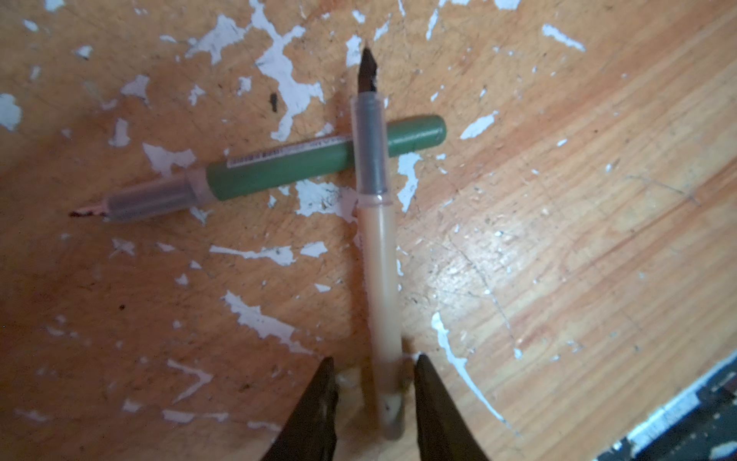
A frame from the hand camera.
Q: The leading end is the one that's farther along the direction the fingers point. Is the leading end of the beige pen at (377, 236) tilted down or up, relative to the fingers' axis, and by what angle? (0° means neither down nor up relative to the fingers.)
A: up by 73°
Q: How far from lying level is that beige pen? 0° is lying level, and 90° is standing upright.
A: 7°
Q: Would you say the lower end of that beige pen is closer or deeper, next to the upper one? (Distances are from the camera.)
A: deeper
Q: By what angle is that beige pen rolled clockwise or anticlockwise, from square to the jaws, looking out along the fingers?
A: anticlockwise by 5°
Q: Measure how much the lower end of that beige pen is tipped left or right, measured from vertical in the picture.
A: right by 5°
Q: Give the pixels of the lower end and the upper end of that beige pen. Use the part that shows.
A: (394, 439) and (363, 48)
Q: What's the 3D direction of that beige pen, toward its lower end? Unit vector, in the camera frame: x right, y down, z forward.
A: x=0.09, y=0.97, z=0.20
